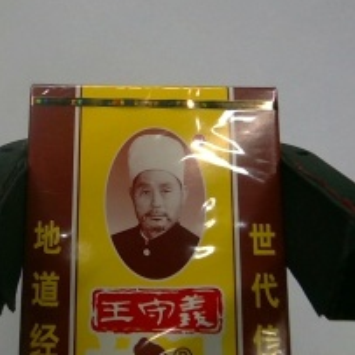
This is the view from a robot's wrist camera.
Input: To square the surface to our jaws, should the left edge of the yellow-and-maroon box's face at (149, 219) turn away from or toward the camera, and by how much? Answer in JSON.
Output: {"turn": "none", "degrees": 0}
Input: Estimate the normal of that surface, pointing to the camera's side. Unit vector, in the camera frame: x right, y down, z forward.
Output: x=0.16, y=-0.08, z=-0.98
